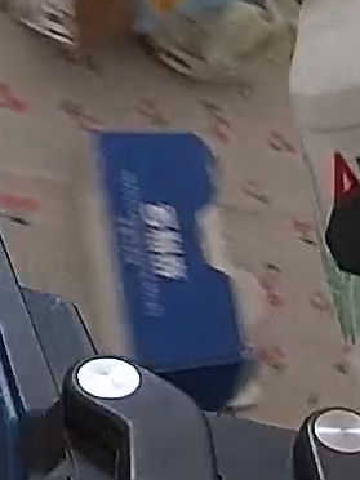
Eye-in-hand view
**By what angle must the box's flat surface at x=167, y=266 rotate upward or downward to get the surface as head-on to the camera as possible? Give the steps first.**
Normal (right, down, forward): (0.49, -0.42, -0.77)
Result: turn it 26 degrees down

